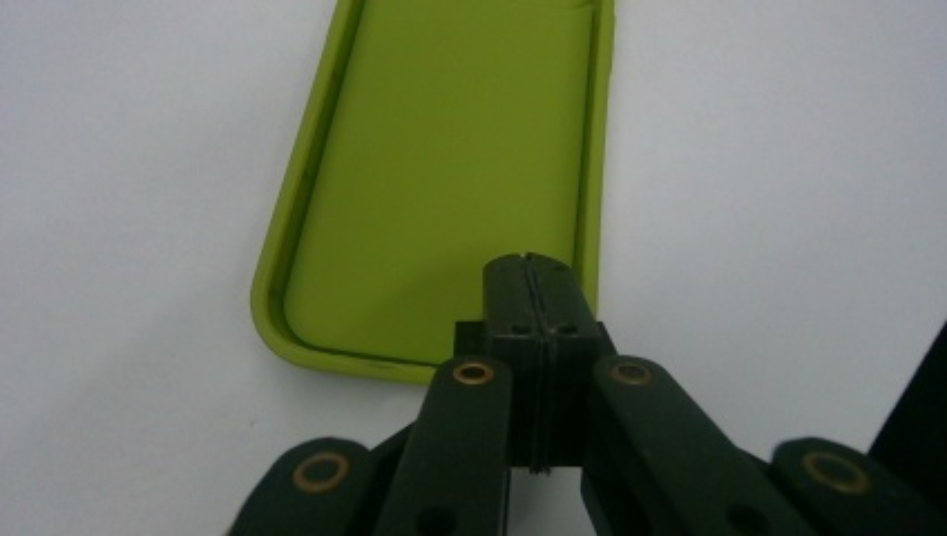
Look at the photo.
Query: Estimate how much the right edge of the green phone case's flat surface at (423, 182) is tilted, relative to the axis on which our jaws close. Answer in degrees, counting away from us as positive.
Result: 2
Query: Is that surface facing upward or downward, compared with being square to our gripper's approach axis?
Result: Up.
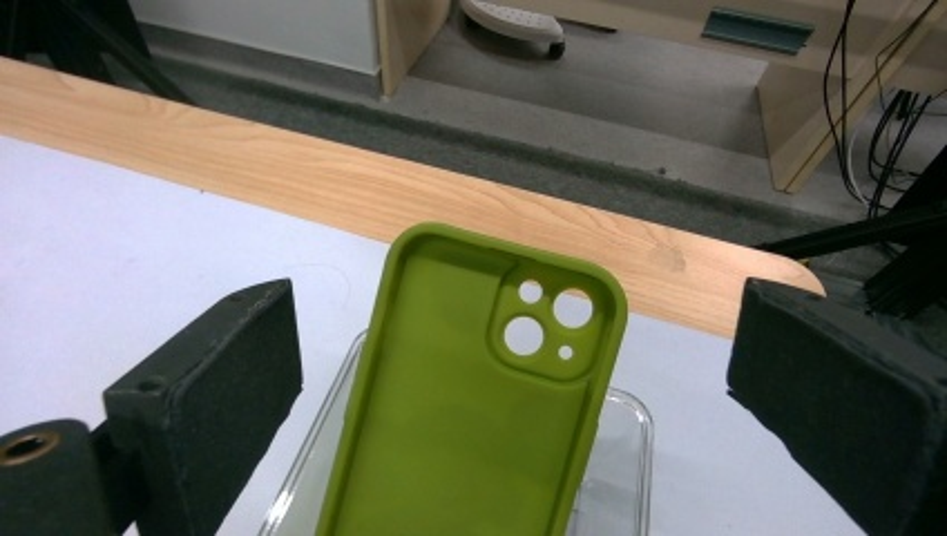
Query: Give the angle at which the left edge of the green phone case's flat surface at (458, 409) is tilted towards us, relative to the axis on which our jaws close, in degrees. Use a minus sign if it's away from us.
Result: -4
